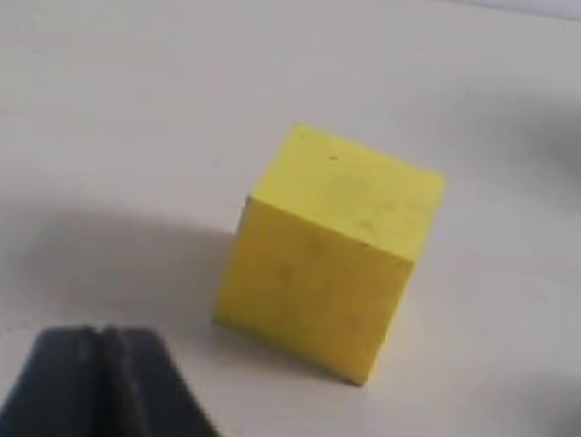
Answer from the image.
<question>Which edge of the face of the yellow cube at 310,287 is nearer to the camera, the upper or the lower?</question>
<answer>Upper.</answer>
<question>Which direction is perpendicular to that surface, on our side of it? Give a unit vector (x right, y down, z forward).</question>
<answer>(-0.29, 0.55, -0.79)</answer>
